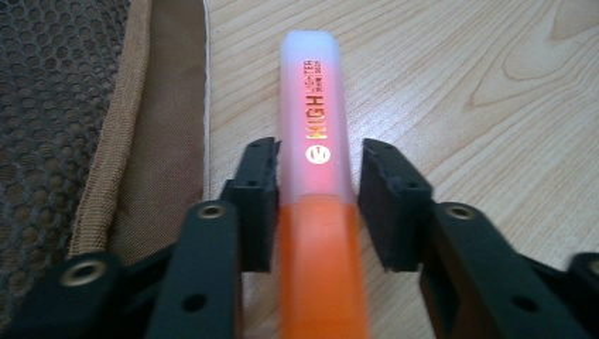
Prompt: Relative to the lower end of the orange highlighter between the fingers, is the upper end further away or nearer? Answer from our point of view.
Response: further away

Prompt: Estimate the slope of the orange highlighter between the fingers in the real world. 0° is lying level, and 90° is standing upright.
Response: 0 degrees

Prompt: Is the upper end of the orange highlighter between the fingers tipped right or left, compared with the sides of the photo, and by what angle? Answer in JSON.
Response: {"direction": "left", "degrees": 2}

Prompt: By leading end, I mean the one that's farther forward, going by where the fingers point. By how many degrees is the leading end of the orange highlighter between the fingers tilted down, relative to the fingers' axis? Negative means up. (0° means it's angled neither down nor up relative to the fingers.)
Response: -45

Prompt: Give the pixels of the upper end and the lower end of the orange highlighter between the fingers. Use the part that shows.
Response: x=312, y=30 and x=323, y=338

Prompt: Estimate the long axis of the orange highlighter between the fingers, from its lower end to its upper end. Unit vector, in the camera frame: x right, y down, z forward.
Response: [-0.01, -0.89, 0.46]

